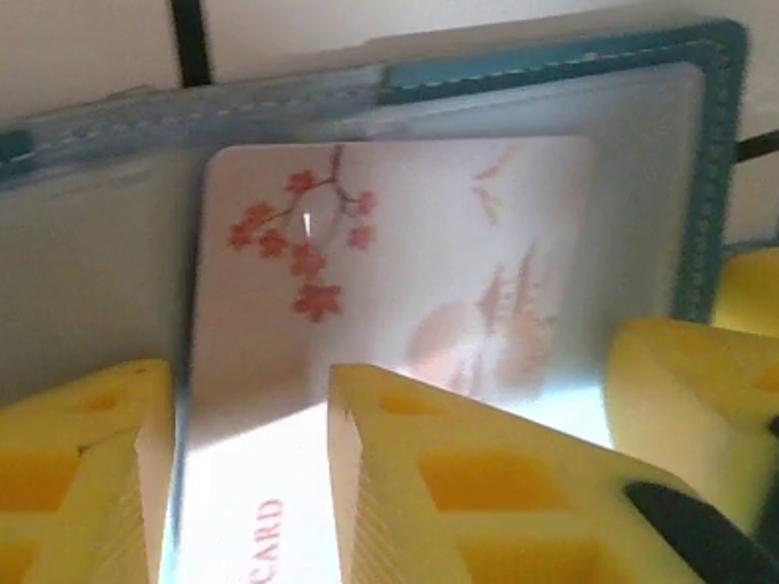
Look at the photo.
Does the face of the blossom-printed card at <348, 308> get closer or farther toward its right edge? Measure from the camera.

farther

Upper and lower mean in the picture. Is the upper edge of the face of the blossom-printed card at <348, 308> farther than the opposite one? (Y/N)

N

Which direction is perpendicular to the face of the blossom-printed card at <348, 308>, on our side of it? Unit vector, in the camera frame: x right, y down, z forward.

(0.51, 0.43, -0.75)

